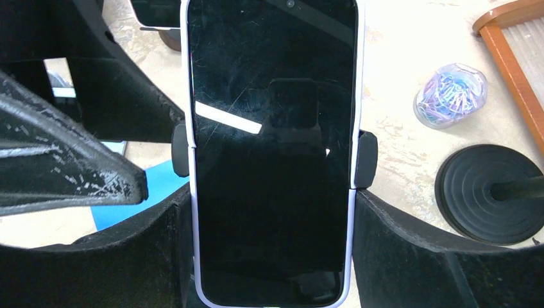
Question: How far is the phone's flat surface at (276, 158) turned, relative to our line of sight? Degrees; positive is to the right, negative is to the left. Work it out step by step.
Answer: Normal (right, down, forward): (-0.01, 0.13, -0.99)
Result: 0

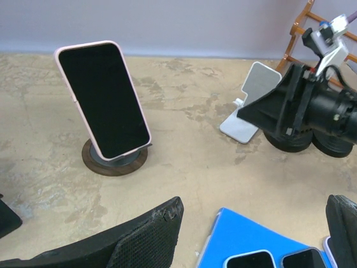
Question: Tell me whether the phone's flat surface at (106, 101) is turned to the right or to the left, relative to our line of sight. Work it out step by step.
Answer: Normal (right, down, forward): (0.47, 0.18, -0.86)
Result: To the right.

